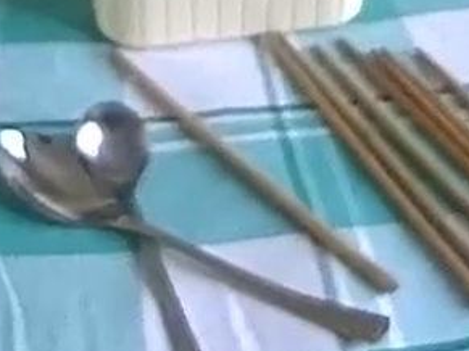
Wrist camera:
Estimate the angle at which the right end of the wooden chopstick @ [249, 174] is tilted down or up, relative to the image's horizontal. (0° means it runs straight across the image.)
down by 40°
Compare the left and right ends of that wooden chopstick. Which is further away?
the left end
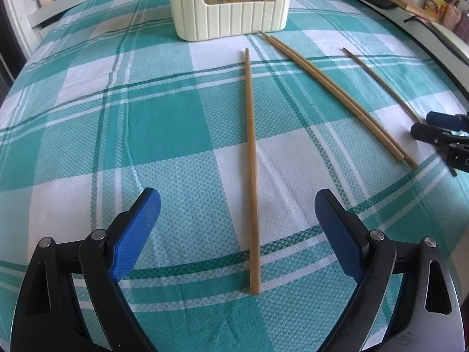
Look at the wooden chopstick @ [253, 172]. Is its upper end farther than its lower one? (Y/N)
Y
